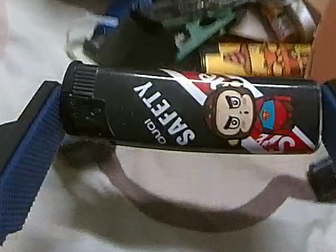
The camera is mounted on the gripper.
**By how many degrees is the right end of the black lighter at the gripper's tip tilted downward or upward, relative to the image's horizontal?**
downward by 4°

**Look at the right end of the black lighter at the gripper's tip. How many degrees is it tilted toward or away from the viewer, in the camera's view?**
0°

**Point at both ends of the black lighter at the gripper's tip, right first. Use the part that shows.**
321,118 and 60,99

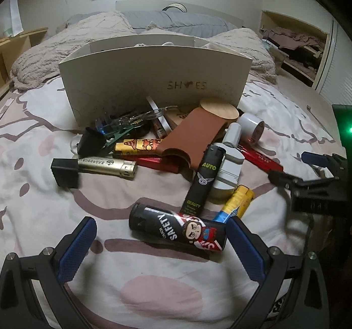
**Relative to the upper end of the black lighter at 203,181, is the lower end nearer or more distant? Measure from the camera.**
nearer

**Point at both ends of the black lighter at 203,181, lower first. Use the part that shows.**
187,216 and 217,145

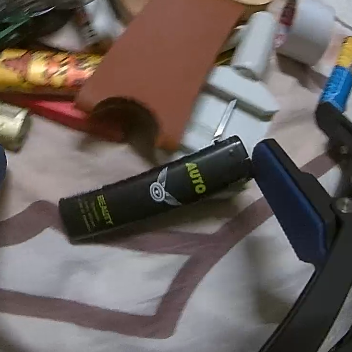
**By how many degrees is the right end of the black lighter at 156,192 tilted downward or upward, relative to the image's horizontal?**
upward by 21°

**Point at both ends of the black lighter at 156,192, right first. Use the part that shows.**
246,152 and 63,222

